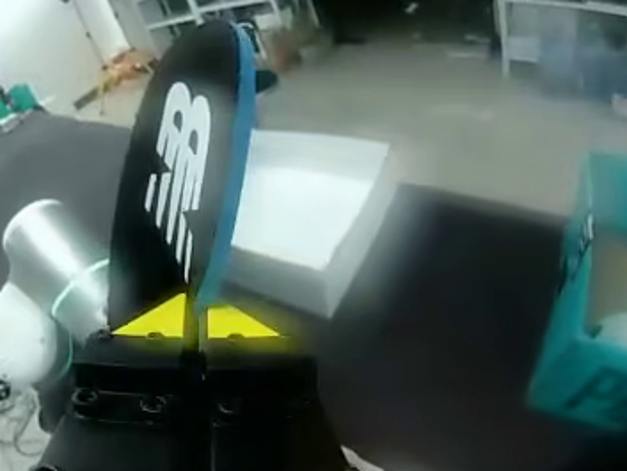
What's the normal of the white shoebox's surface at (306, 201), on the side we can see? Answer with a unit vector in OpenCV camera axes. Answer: (-0.18, -0.70, -0.69)
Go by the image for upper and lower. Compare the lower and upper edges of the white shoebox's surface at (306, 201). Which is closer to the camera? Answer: Lower.
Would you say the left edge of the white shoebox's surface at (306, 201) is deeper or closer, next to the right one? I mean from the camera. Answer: Deeper.
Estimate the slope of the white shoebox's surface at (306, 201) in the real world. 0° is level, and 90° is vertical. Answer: 2°.
